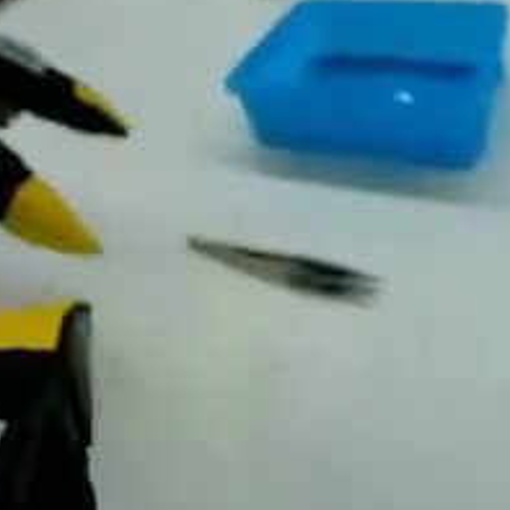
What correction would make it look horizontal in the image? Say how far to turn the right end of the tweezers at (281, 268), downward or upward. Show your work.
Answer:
Ends: right (376, 290); left (186, 242)
Result: Turn it up by 14 degrees
